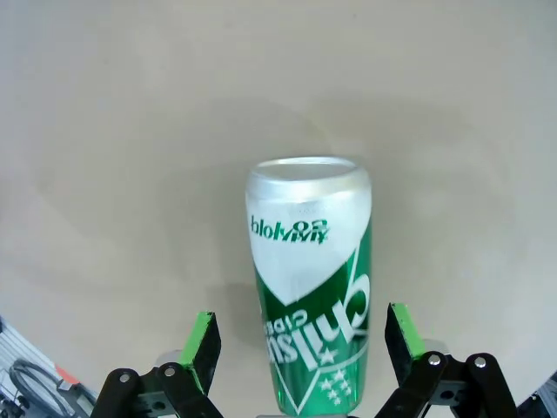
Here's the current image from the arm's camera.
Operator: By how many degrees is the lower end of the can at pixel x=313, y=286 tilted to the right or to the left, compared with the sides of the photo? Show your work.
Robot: Ends: lower x=322, y=415; upper x=302, y=156
Result: To the right by 4 deg
